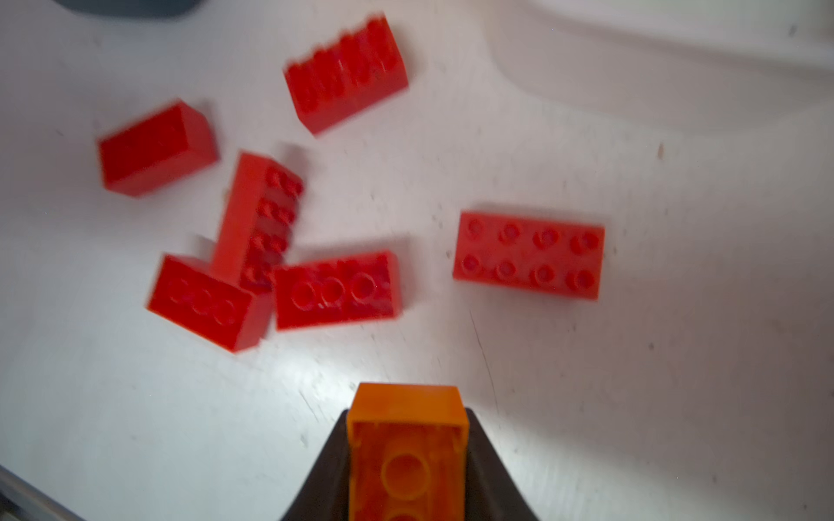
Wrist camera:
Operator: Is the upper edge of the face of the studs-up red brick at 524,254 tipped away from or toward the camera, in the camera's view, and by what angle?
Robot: 6 degrees away from the camera.
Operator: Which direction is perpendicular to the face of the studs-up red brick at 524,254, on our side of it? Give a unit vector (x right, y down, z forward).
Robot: (-0.13, -0.09, -0.99)
